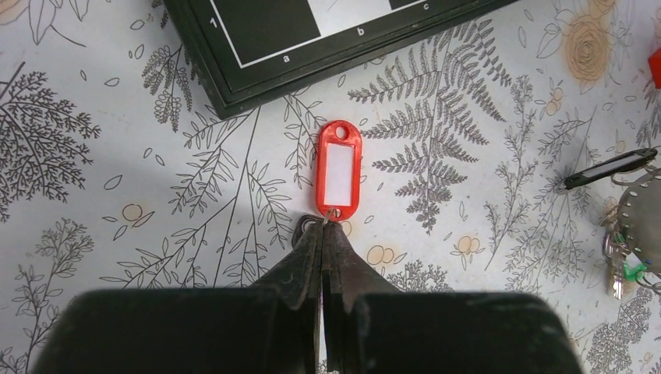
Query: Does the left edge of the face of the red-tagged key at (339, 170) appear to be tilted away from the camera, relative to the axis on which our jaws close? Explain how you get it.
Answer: Normal (right, down, forward): x=0.30, y=0.07, z=-0.95
Line between the fingertips: x=1.00, y=0.00, z=0.00
Result: No.
